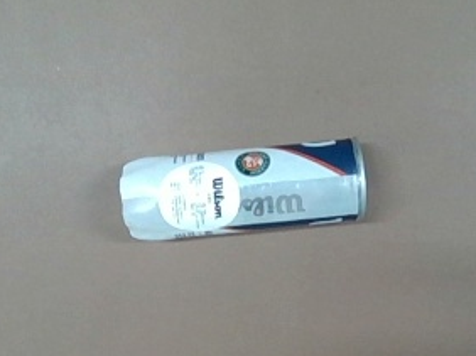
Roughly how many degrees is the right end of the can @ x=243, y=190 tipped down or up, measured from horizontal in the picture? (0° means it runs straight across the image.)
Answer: 6° up
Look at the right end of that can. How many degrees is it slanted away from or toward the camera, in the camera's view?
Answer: 1° toward
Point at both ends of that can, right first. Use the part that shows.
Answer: x=365, y=179 and x=122, y=202
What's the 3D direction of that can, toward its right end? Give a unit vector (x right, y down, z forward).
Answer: x=1.00, y=-0.10, z=-0.02
